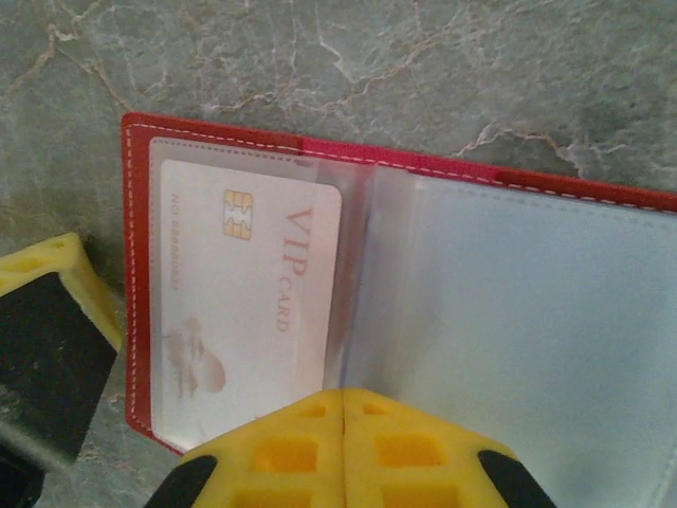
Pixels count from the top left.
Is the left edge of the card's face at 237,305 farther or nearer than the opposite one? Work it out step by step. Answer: Normal (right, down, forward): x=-0.44, y=0.20, z=-0.88
Result: farther
